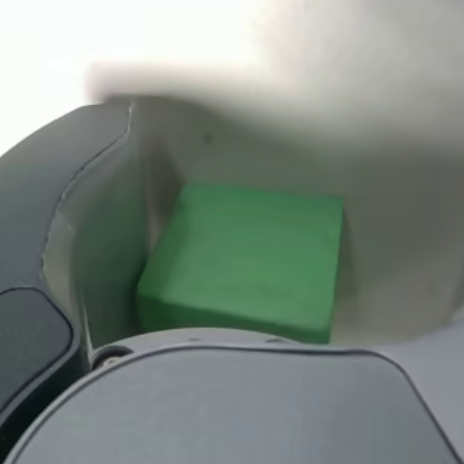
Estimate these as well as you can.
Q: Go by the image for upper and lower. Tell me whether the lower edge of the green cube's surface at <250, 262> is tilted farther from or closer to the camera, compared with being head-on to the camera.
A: closer
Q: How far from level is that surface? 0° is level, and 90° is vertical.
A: 87 degrees
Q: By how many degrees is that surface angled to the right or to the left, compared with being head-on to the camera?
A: 1 degree right
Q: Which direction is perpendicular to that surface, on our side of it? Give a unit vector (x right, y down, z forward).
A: [-0.01, -0.70, -0.72]
